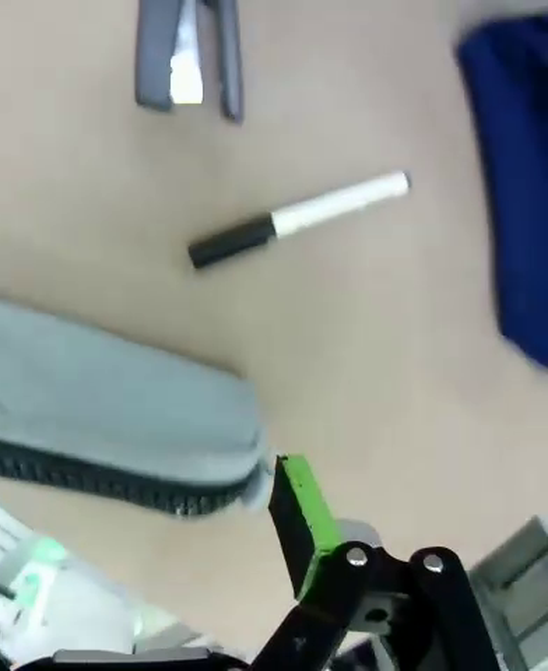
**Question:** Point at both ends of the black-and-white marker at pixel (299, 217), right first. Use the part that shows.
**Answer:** (408, 179) and (189, 256)

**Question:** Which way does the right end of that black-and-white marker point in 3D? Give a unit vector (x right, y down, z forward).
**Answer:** [0.94, -0.33, 0.09]

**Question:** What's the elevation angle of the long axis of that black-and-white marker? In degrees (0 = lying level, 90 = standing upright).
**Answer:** 1 deg.

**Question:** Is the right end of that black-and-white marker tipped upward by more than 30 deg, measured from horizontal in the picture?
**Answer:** Nope.

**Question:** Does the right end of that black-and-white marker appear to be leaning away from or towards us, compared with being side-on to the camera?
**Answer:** Away from us.

